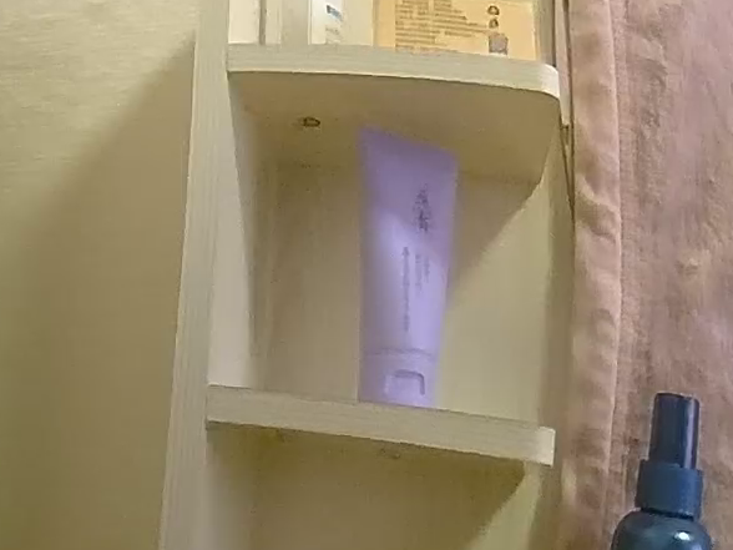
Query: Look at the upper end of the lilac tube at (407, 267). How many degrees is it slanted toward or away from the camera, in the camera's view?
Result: away from the camera by 19°
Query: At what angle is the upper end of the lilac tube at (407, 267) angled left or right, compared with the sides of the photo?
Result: right by 2°
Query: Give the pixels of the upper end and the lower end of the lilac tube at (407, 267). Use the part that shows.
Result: (408, 130) and (401, 404)
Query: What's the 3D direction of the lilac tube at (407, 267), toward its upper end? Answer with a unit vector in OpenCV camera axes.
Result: (0.06, -0.95, 0.31)
